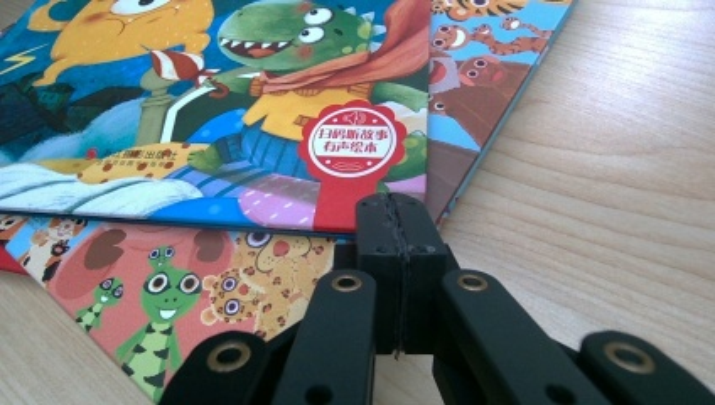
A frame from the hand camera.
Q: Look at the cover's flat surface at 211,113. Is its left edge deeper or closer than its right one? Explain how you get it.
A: Normal (right, down, forward): x=-0.11, y=-0.49, z=-0.87
Result: Deeper
